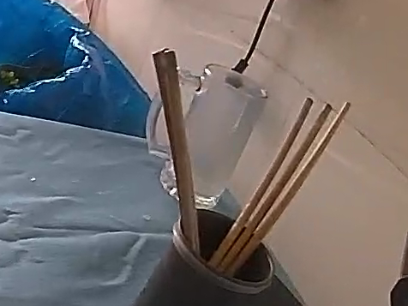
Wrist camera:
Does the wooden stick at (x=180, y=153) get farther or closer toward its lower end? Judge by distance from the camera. farther
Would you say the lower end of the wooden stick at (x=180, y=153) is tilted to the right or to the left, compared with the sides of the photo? to the right
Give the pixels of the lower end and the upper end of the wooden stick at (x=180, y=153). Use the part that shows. (x=193, y=258) and (x=161, y=50)
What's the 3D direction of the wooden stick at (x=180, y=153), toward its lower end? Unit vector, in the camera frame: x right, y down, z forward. x=0.13, y=0.95, z=0.27
